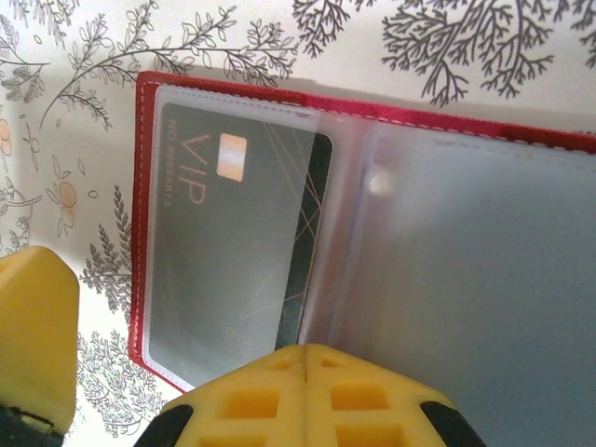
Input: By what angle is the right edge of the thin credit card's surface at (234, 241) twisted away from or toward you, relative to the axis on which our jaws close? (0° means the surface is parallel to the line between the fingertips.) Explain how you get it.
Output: Normal (right, down, forward): (-0.51, 0.17, -0.84)
Line between the fingertips: (1.00, -0.02, -0.01)
Result: 30° toward
